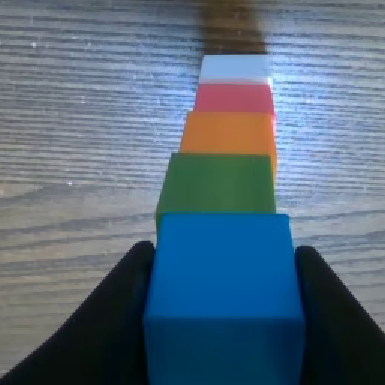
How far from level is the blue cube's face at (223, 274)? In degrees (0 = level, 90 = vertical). 83°
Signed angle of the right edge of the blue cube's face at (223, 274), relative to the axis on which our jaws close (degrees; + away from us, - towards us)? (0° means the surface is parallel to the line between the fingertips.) 0
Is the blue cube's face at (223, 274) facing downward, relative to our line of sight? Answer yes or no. No
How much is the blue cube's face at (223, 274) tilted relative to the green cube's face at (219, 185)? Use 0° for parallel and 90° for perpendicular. 4°
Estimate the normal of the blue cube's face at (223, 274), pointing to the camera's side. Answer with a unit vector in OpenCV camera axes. x=-0.01, y=-0.77, z=-0.64
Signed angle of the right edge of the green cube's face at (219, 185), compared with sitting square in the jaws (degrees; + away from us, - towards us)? -2
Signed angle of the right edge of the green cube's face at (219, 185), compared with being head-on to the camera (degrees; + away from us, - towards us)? -2
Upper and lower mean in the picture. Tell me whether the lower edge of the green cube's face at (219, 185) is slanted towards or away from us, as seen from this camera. Towards
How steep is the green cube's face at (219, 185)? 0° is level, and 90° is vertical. 80°
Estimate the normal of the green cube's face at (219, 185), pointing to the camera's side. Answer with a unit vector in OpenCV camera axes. x=-0.05, y=-0.73, z=-0.68
